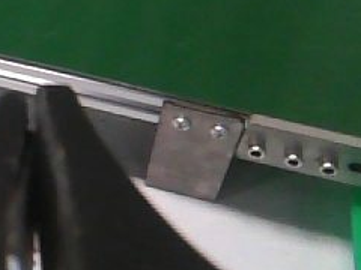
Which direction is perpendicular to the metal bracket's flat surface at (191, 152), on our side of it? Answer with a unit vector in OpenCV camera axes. x=-0.12, y=0.83, z=-0.54
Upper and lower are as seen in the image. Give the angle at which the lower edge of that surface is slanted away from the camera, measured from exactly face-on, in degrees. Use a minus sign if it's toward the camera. 58
